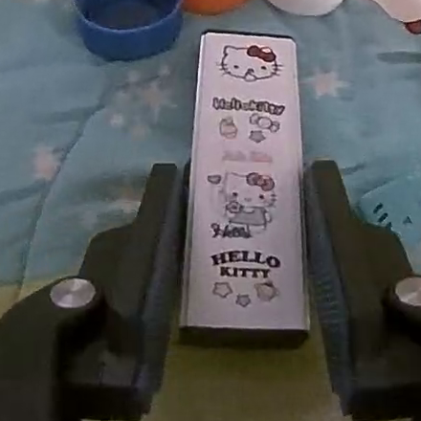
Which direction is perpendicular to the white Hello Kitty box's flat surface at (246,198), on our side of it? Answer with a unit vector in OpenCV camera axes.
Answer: [0.03, -0.44, -0.89]
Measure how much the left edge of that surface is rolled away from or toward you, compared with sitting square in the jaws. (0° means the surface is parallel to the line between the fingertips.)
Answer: 4 degrees toward me
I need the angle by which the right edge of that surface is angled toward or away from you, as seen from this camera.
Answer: 5 degrees away from me
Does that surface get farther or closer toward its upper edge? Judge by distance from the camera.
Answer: Farther
